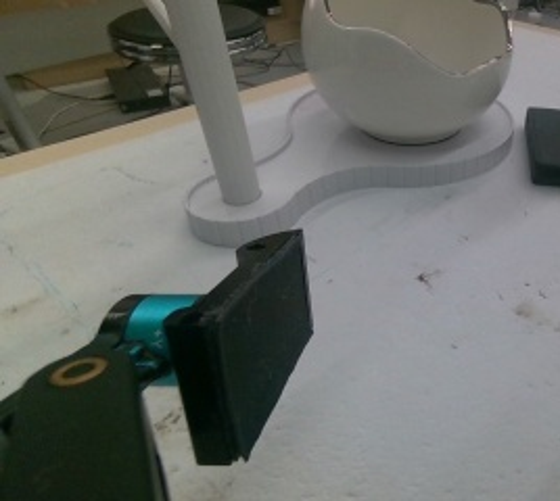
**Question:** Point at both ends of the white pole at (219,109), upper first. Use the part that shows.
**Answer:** (191,0) and (243,203)

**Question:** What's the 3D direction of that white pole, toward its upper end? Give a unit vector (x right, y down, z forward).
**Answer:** x=-0.17, y=-0.79, z=-0.59

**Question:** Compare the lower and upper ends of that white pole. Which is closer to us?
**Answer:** The upper end

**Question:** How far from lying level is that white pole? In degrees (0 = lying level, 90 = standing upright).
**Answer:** 88 degrees

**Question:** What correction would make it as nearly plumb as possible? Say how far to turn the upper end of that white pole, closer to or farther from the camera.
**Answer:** Turn it closer to the camera by 2 degrees

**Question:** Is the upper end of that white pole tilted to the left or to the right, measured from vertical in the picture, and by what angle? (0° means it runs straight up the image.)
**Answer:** To the left by 14 degrees

